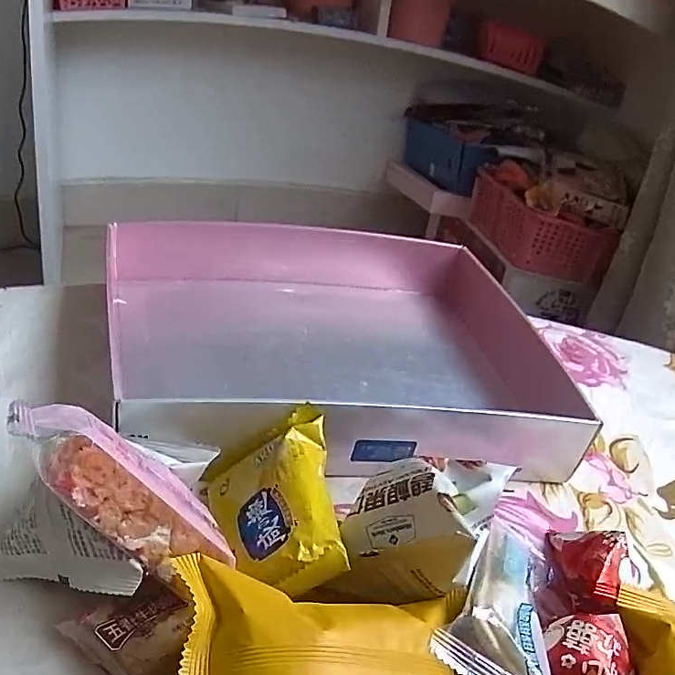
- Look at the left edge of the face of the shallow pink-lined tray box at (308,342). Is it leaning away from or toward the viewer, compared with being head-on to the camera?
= toward the viewer
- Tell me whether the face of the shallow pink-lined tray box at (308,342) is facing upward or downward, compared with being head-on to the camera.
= upward
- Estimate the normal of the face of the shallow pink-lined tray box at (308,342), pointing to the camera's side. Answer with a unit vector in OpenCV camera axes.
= [0.20, -0.82, -0.53]
